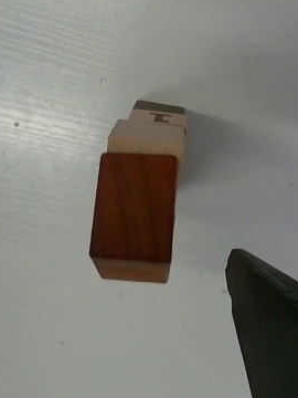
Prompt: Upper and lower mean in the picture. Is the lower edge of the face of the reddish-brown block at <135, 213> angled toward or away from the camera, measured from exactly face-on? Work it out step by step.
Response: Normal (right, down, forward): [-0.02, -0.22, -0.97]
Result: toward

